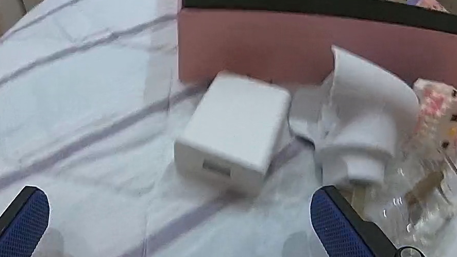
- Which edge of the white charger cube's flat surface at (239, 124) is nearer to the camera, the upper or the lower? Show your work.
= Normal (right, down, forward): (0.11, -0.62, -0.78)
Result: Lower.
